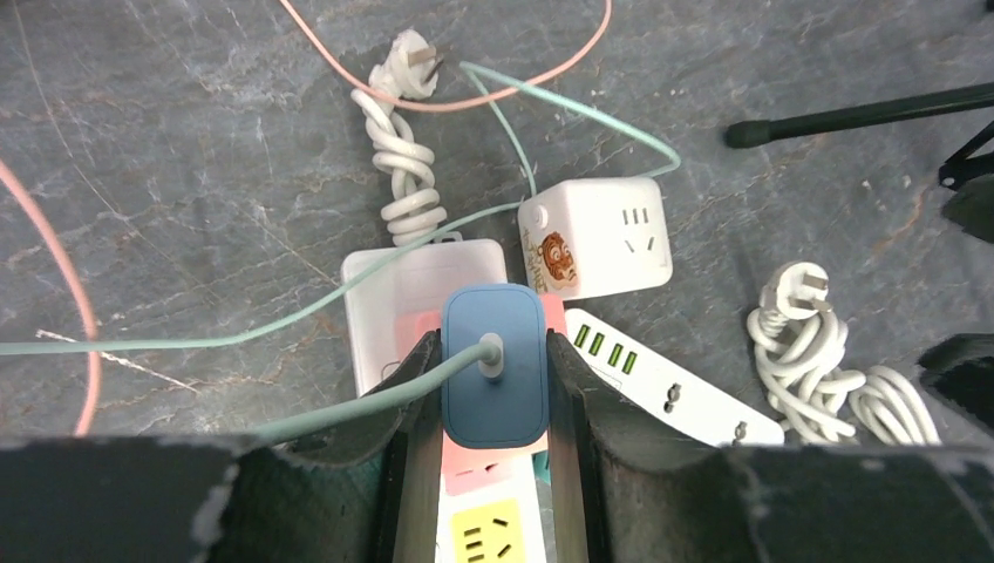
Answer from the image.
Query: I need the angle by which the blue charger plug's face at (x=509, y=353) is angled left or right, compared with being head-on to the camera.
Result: 2 deg right
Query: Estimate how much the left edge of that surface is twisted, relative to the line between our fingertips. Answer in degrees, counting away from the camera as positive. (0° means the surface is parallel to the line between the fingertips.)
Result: -1
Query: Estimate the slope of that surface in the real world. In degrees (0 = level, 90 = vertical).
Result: 20 deg
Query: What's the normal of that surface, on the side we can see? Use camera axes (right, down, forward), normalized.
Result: (0.01, -0.26, -0.97)
